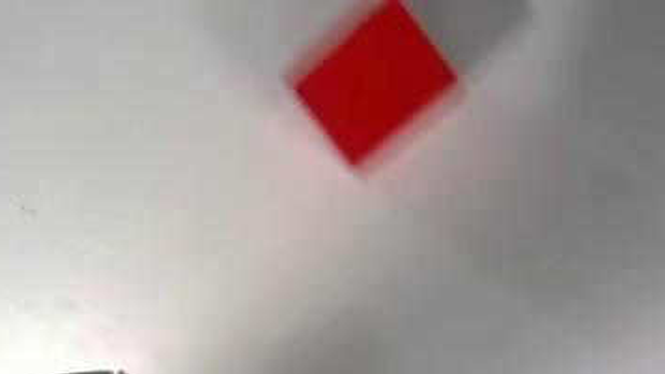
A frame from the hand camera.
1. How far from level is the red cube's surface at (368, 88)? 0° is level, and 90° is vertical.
4 degrees.
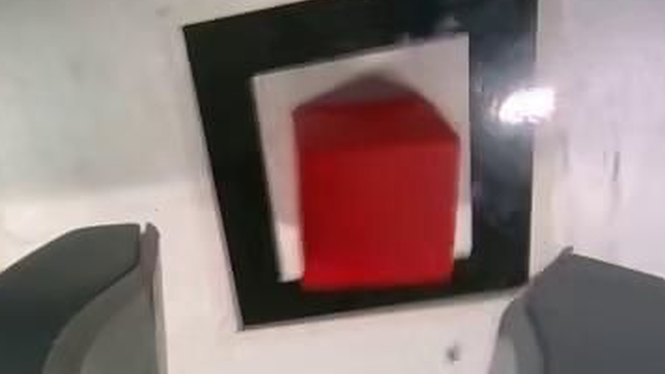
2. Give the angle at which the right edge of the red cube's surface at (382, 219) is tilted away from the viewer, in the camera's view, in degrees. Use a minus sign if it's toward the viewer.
6
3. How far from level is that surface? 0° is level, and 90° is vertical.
5 degrees.
